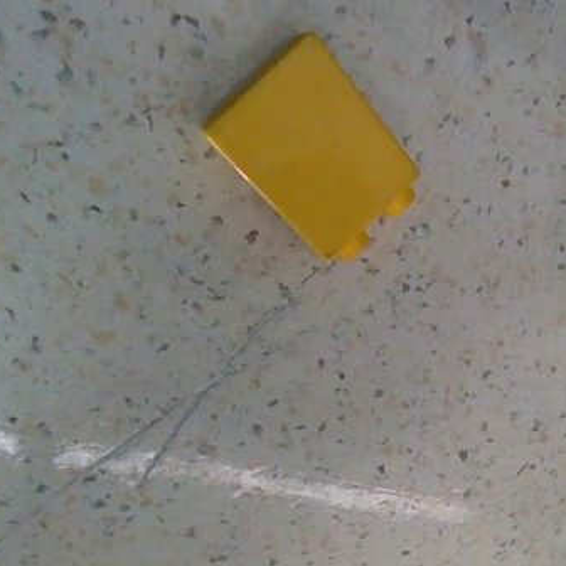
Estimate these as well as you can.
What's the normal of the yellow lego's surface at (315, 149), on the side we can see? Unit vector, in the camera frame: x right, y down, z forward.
[0.15, 0.26, -0.96]
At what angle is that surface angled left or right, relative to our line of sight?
11° right.
